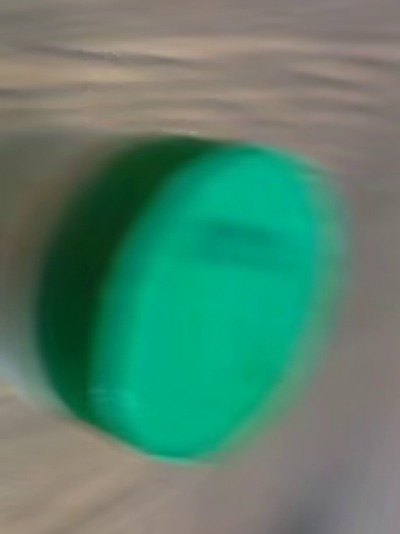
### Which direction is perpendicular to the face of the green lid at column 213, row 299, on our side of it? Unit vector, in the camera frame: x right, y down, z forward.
(0.81, 0.22, -0.55)

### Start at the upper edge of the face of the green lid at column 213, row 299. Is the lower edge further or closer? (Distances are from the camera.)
Further

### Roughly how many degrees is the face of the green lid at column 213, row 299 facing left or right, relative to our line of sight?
57° right

